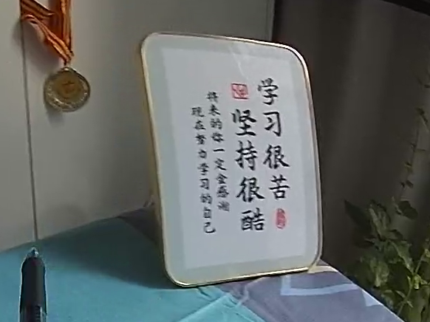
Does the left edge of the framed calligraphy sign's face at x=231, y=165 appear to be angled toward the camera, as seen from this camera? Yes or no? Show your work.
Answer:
Normal (right, down, forward): x=0.49, y=-0.06, z=-0.87
Result: yes
